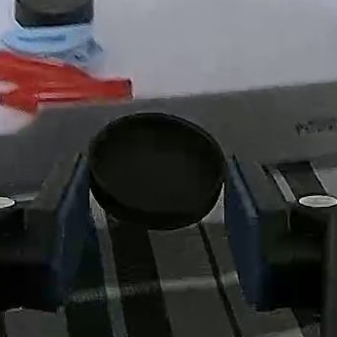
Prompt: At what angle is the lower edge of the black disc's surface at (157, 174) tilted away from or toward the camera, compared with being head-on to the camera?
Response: Toward by 28 degrees.

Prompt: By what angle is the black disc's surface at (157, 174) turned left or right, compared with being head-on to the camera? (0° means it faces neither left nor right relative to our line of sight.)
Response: Right by 1 degree.

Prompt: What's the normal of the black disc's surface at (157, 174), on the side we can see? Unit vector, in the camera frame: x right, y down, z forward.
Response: [0.03, -0.48, -0.88]

